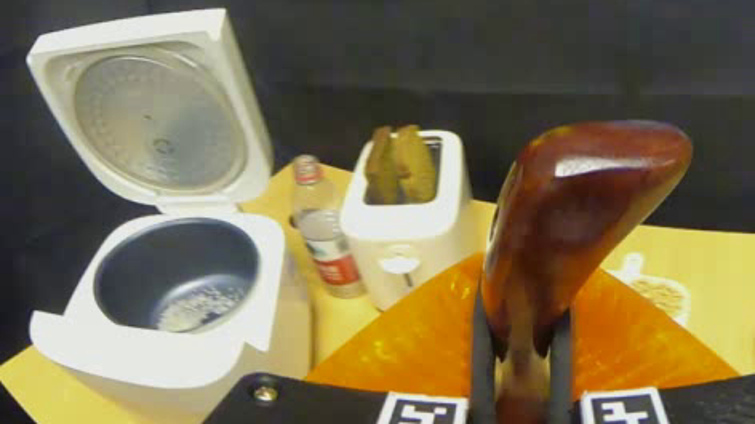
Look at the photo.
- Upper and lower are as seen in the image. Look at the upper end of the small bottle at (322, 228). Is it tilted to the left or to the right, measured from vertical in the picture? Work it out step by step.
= Ends: upper (303, 155); lower (345, 299)
Result: Left
